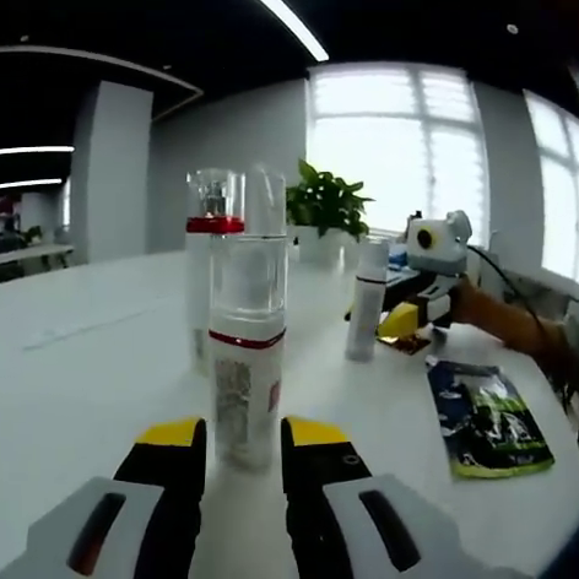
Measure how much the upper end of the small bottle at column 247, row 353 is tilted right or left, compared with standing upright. Left by 1°
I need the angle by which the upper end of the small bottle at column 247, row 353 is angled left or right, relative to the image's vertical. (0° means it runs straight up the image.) Right by 1°
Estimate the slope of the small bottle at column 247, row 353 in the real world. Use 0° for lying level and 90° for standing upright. 87°
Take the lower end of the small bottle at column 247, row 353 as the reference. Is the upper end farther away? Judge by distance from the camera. No
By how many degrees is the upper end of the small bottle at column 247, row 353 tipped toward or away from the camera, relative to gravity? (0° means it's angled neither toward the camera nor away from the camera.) Away by 3°
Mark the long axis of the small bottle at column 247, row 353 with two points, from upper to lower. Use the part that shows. column 249, row 235 and column 244, row 470
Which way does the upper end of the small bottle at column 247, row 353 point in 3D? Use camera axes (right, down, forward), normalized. (0.04, -0.98, -0.20)
